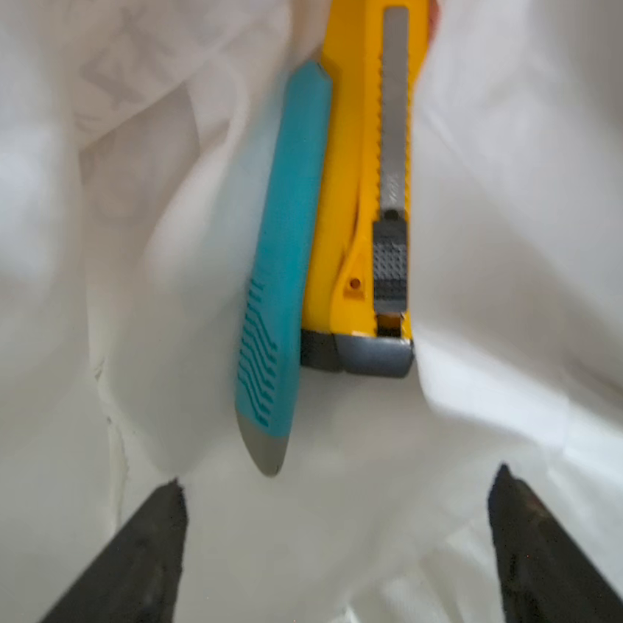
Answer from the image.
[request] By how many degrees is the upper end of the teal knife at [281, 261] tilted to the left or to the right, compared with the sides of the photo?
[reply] 10 degrees to the right.
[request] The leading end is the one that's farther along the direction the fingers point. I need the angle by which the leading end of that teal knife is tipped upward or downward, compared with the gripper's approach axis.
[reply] 65 degrees upward.
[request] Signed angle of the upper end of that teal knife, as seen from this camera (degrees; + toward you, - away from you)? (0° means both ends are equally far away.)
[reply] 7
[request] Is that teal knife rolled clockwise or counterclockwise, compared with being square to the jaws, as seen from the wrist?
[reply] Clockwise.
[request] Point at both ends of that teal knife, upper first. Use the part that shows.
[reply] [315, 61] and [245, 472]
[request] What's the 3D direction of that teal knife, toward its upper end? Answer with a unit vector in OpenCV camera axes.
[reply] [0.18, -0.97, -0.18]
